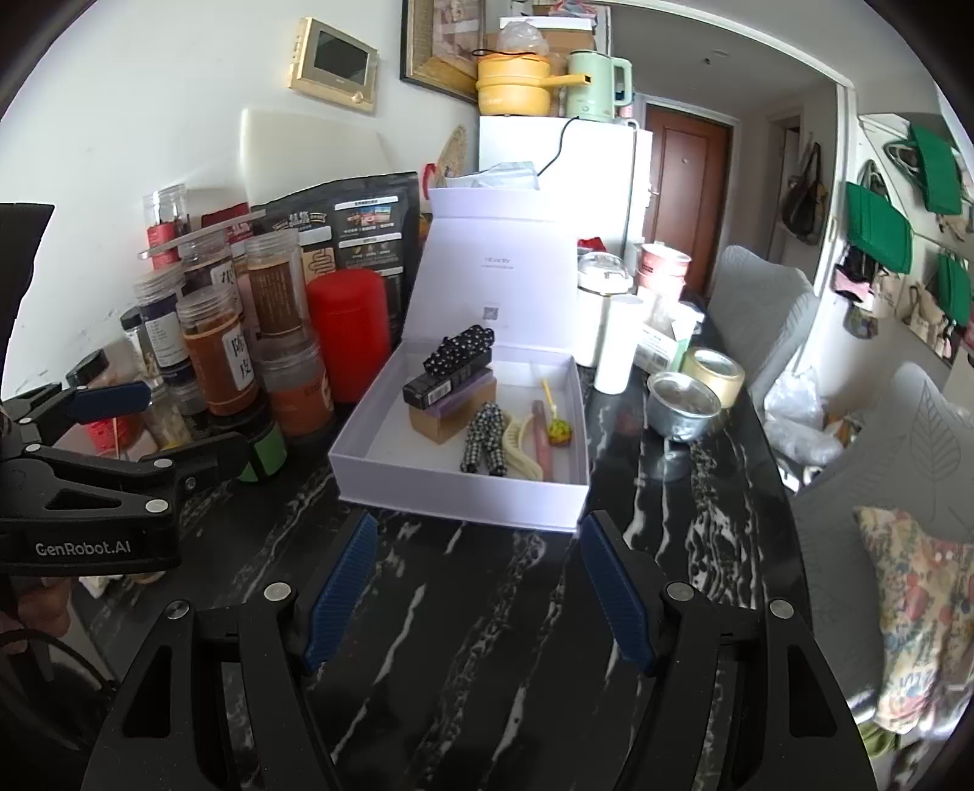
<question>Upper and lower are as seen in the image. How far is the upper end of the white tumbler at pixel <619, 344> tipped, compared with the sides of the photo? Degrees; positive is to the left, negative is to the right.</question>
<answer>-12</answer>
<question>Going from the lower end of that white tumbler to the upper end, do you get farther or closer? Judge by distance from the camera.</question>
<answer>closer</answer>
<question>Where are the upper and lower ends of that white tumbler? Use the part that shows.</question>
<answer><628, 294> and <607, 394></answer>
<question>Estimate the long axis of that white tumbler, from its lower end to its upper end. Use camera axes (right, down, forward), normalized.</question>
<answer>[0.02, -0.82, -0.57]</answer>
